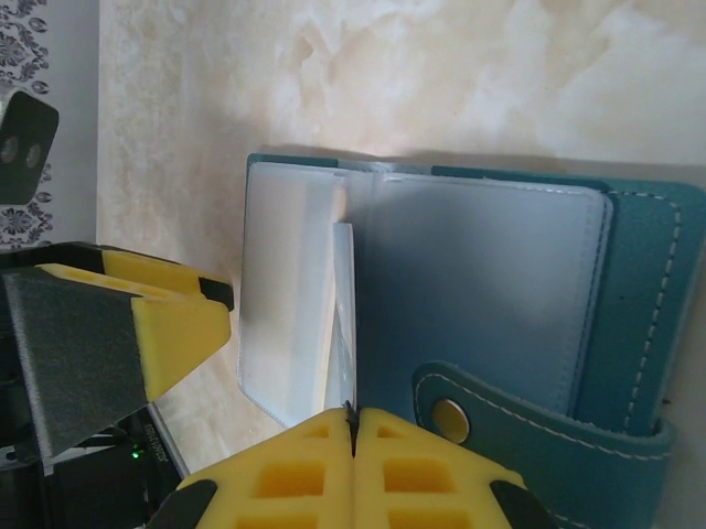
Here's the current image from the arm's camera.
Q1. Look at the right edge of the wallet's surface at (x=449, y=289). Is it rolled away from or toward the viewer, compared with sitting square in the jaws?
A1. toward

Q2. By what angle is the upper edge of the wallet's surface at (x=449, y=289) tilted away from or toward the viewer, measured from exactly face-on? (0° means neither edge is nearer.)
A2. toward by 6°

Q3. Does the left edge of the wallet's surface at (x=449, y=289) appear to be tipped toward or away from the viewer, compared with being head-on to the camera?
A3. away

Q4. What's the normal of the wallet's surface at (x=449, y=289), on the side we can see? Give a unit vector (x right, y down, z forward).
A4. [-0.74, 0.05, -0.67]

